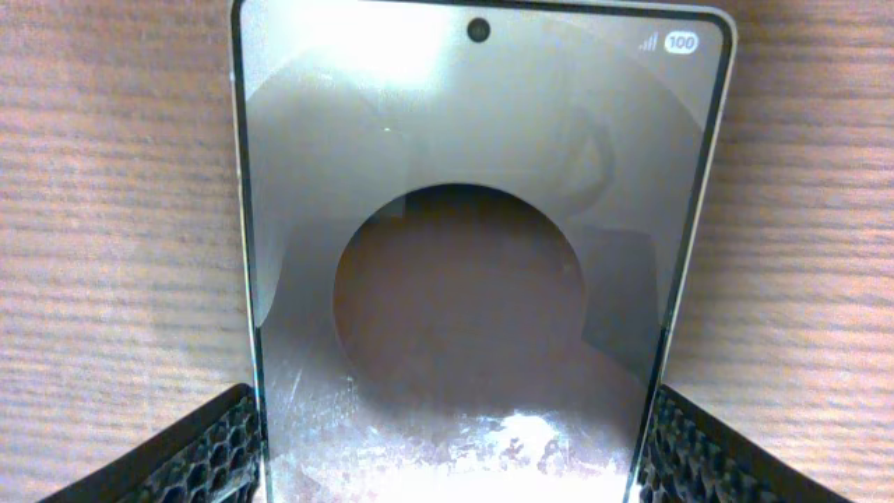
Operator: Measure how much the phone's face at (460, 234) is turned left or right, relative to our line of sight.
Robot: 0°
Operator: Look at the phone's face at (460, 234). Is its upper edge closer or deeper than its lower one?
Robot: Closer
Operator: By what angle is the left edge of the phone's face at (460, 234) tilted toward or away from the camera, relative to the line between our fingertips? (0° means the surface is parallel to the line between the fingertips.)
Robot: 1° away from the camera
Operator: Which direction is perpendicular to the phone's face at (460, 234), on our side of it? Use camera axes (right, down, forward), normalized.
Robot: [-0.02, 0.26, -0.96]
